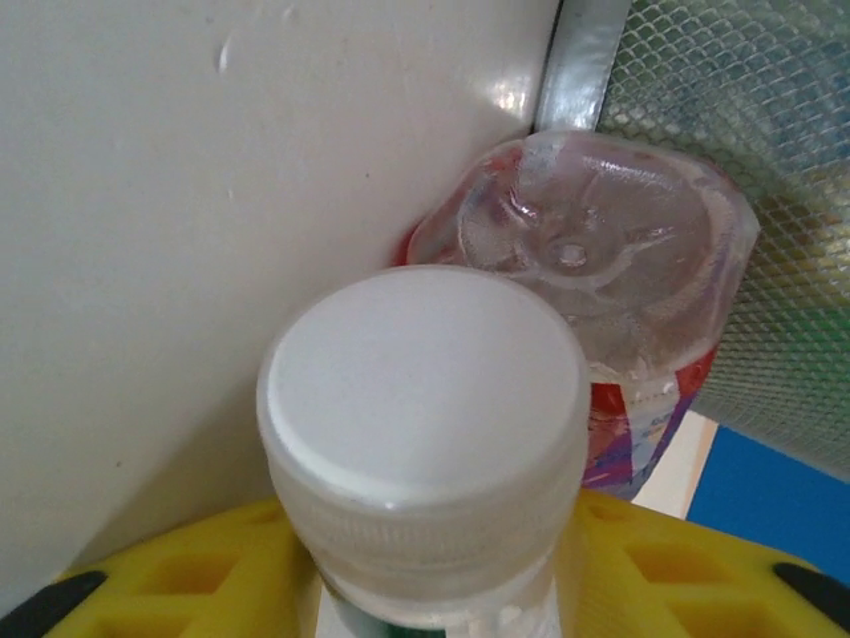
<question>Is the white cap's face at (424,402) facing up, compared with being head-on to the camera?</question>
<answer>Yes.</answer>
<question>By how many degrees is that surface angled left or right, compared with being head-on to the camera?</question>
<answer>Left by 1 degree.</answer>
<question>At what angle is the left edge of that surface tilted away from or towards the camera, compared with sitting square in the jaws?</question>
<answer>Towards by 1 degree.</answer>
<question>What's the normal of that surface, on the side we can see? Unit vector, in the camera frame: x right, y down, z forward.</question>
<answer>(-0.01, -0.67, -0.74)</answer>
